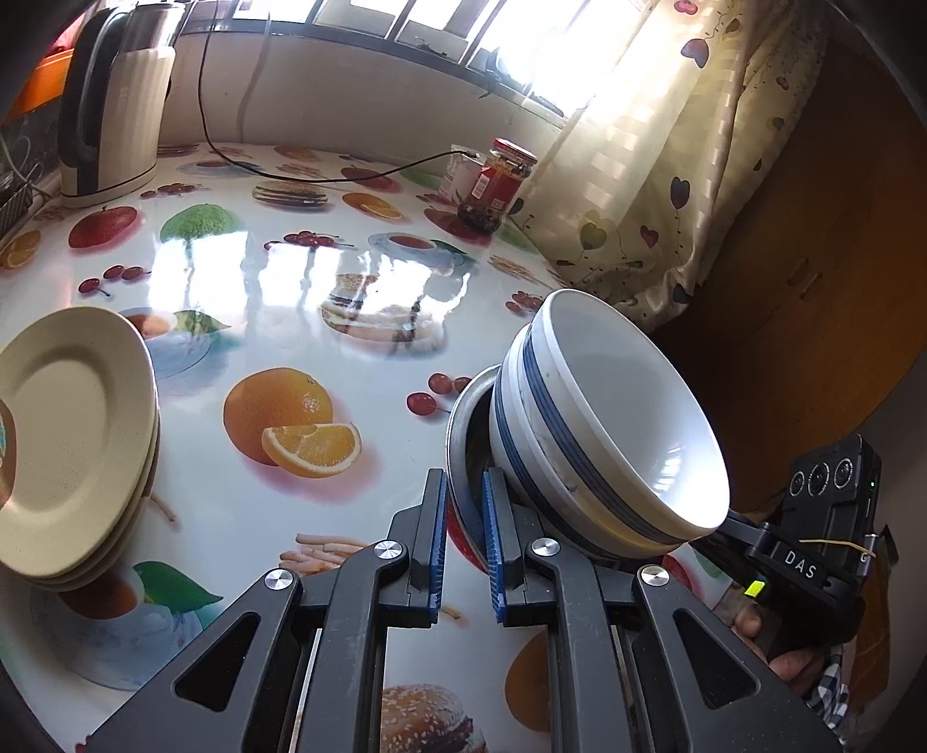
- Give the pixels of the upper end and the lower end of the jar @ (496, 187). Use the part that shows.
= (519, 146) and (474, 228)
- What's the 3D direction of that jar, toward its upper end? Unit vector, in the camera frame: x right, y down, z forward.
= (0.42, -0.64, -0.65)
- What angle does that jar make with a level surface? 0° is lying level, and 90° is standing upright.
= 89 deg
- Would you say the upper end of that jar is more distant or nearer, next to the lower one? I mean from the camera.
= Nearer
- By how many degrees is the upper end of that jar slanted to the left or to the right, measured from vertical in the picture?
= 29 deg to the right
